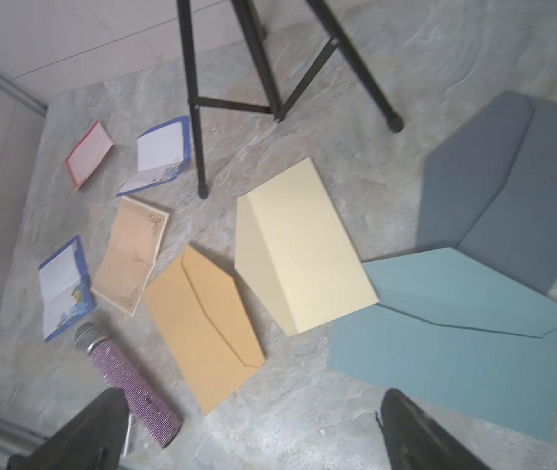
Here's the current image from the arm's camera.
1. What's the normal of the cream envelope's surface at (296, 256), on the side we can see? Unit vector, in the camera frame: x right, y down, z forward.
(-0.26, -0.26, -0.93)
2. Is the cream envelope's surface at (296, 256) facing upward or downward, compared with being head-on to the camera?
upward
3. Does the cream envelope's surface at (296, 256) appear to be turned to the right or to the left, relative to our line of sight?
to the left
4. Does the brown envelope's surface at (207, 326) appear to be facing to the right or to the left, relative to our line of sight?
to the left
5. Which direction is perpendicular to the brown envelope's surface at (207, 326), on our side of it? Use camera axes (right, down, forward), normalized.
(-0.25, -0.26, -0.93)
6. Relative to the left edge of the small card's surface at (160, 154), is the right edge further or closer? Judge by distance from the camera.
closer
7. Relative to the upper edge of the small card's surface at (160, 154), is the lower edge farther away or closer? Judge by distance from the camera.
closer
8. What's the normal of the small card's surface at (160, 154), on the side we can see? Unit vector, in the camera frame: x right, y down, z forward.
(-0.25, -0.25, -0.94)
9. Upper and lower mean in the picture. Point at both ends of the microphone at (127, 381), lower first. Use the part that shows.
(174, 438) and (80, 325)
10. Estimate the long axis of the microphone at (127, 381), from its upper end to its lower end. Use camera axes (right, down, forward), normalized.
(0.81, 0.51, -0.29)
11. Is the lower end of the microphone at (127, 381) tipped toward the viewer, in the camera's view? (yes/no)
yes
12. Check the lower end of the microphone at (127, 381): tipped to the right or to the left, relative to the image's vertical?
to the right
